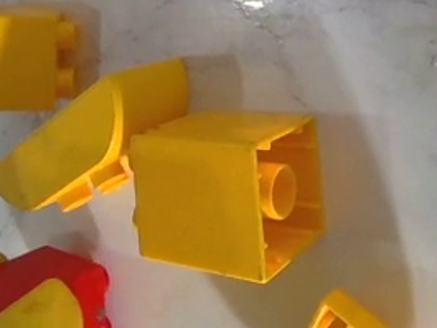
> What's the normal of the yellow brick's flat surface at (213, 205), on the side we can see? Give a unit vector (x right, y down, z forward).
(-0.57, 0.25, -0.78)
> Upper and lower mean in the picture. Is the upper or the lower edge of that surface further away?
Lower.
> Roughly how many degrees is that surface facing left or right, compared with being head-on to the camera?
Left by 37°.
